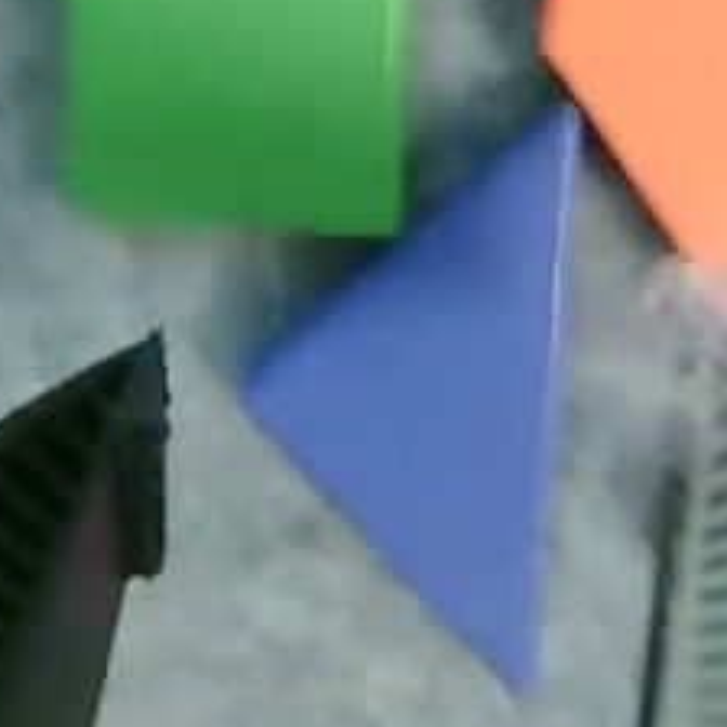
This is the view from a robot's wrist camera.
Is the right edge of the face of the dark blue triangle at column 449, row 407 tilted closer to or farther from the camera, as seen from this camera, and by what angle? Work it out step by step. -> Normal (right, down, forward): [-0.07, 0.34, -0.94]
Result: Closer by 1 deg
